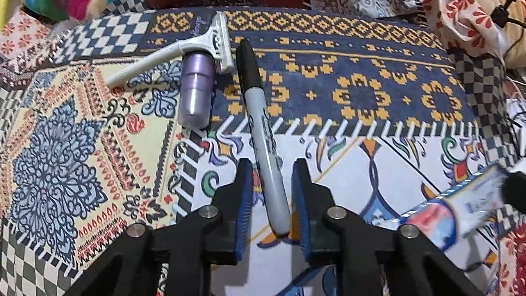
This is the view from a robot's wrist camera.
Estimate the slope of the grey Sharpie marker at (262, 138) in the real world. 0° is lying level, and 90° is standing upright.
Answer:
4°
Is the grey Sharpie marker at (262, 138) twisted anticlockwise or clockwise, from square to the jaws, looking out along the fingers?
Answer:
anticlockwise
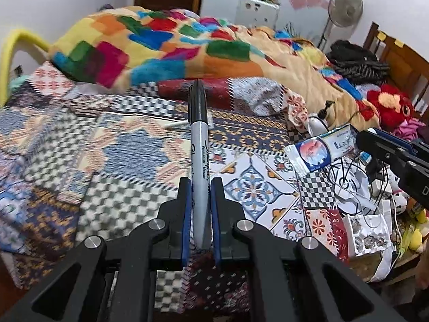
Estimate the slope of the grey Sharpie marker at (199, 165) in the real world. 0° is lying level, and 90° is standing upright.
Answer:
11°
